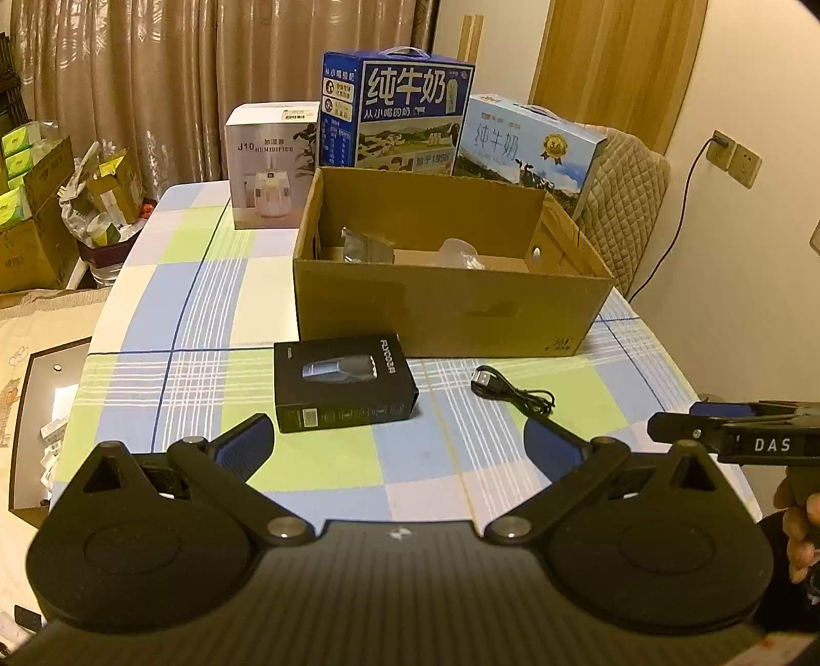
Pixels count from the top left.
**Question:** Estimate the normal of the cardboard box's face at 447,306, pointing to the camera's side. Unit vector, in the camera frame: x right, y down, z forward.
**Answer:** [0.10, 0.73, -0.68]

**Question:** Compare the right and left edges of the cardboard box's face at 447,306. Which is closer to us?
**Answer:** Left

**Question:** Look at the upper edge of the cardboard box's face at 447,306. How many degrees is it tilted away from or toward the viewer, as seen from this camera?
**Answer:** Toward by 44 degrees

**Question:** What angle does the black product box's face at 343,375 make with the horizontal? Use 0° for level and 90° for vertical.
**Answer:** 1 degree

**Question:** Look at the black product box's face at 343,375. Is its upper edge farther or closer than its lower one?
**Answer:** Farther

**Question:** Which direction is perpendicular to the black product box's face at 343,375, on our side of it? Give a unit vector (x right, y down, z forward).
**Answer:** [0.14, -0.70, -0.70]

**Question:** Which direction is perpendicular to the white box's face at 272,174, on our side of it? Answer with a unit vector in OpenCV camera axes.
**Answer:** [0.17, 0.73, -0.66]

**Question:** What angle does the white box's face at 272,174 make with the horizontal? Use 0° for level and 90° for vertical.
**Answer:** 90 degrees

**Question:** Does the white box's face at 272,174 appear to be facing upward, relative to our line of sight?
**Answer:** Nope

